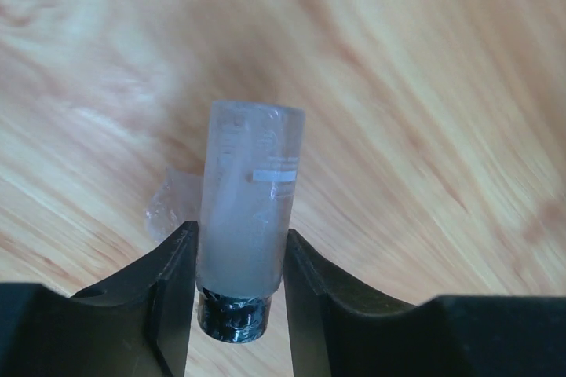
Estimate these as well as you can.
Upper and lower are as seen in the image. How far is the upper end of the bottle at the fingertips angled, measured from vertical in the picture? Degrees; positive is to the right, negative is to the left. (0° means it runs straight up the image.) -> 7
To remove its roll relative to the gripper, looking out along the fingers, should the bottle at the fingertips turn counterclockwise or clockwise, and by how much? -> Turn it CCW by 7°.
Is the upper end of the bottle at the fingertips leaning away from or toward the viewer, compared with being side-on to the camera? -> Toward.
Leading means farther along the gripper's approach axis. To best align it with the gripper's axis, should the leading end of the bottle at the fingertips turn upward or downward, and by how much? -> Turn it down by 48°.
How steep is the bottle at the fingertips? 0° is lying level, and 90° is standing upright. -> 11°.
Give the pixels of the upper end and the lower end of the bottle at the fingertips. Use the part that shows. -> 257,102 and 229,342
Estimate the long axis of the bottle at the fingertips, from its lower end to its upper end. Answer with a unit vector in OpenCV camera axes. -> (0.13, -0.98, -0.12)
